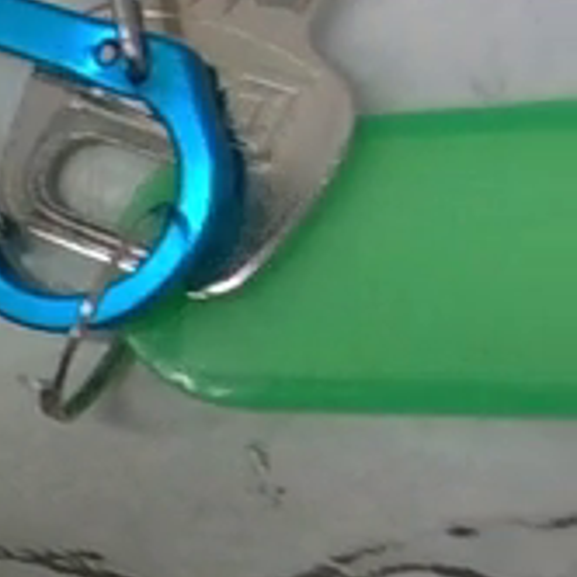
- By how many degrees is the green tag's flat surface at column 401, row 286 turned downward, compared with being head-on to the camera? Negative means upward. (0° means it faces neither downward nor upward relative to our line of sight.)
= -3
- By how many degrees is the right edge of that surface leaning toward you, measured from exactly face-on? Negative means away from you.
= 1
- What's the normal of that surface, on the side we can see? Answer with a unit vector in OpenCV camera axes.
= (-0.07, -0.06, -1.00)
